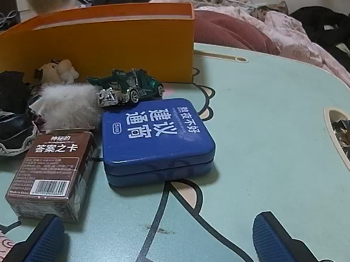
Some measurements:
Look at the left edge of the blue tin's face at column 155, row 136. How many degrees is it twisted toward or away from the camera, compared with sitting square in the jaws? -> away by 1 degree
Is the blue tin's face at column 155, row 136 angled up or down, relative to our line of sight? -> up
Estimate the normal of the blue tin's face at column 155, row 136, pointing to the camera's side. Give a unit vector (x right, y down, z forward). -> (0.03, -0.78, -0.62)
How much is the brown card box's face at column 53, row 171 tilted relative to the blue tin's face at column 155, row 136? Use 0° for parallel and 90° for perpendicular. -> 2 degrees
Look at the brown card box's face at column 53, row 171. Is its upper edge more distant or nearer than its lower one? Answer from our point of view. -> more distant
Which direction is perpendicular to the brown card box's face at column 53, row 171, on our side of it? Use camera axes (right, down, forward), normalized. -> (0.02, -0.80, -0.60)
